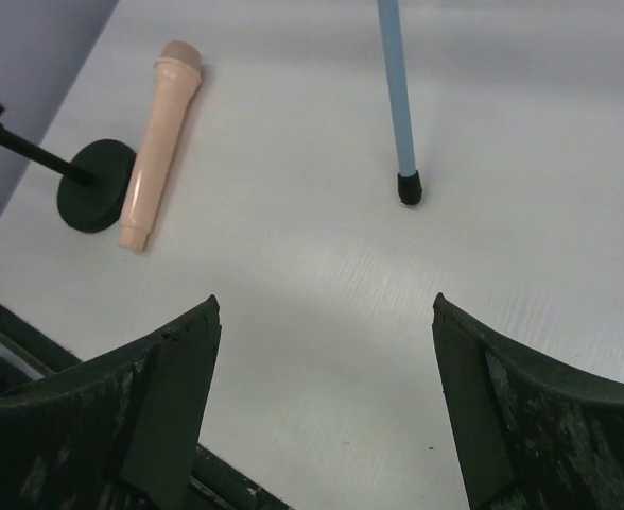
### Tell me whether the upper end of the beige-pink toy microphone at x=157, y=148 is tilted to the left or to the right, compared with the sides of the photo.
To the right.

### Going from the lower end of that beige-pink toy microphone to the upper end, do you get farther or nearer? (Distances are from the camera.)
Farther.

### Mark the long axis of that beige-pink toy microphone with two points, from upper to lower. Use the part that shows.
x=185, y=43 and x=130, y=249

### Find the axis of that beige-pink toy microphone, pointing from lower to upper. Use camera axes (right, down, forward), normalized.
[0.19, -0.97, 0.14]

